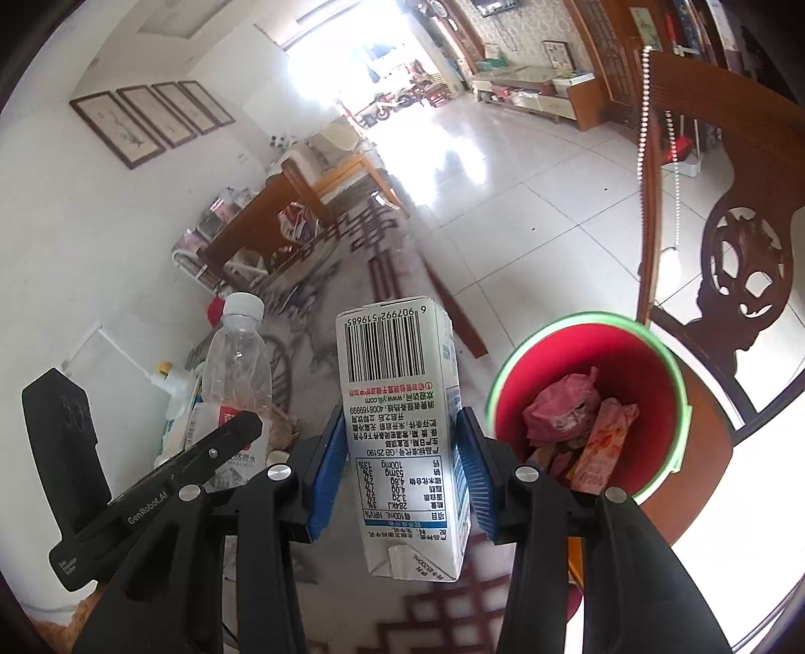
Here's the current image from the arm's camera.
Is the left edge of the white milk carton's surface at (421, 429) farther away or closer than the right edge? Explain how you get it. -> Normal (right, down, forward): [-0.29, -0.16, -0.94]
Result: farther away
